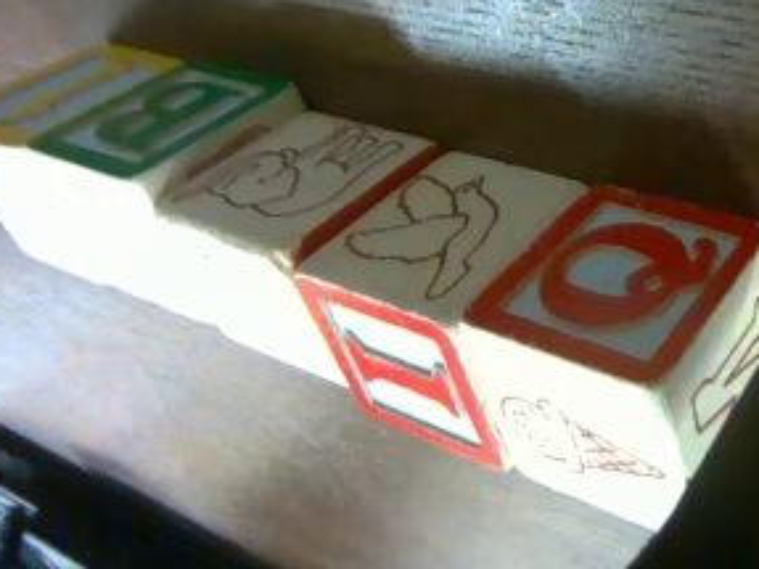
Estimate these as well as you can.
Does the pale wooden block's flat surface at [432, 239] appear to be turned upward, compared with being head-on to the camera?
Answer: Yes
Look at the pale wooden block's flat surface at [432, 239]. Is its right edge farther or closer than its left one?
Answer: Closer
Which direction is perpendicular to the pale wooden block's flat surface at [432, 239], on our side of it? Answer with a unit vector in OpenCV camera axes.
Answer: [-0.34, -0.72, -0.61]
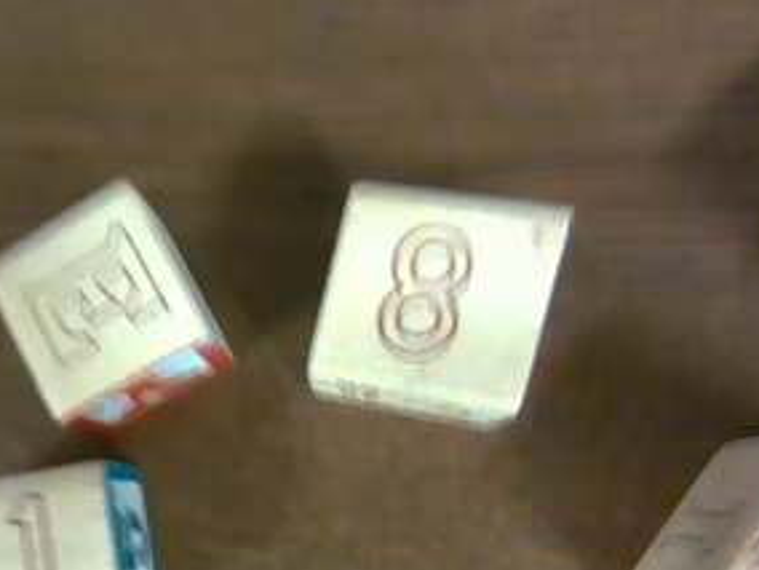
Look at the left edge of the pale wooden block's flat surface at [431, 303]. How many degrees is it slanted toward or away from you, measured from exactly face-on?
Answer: Toward by 4 deg
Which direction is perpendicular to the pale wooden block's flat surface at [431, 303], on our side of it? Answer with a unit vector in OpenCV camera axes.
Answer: [0.02, -0.21, -0.98]
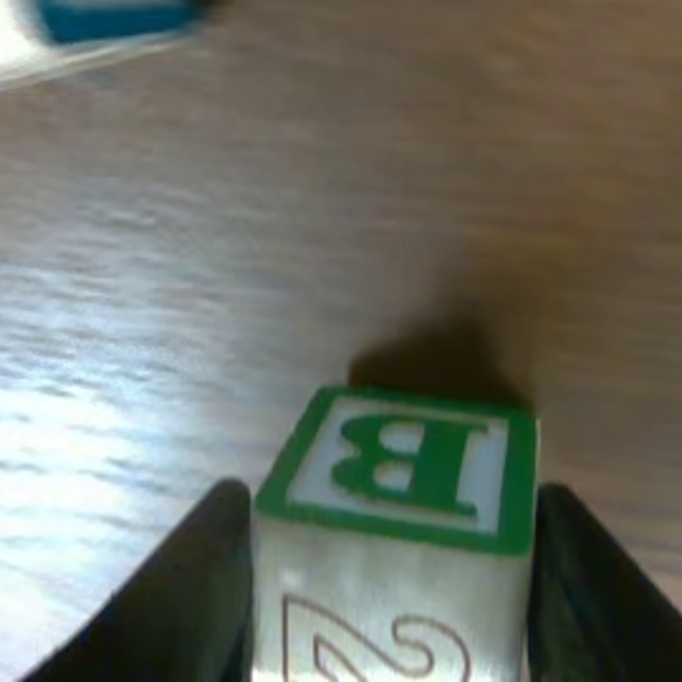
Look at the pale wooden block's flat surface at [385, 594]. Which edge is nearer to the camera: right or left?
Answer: Right
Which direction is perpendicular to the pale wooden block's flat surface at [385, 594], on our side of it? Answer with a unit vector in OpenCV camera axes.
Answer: [-0.20, 0.30, -0.93]
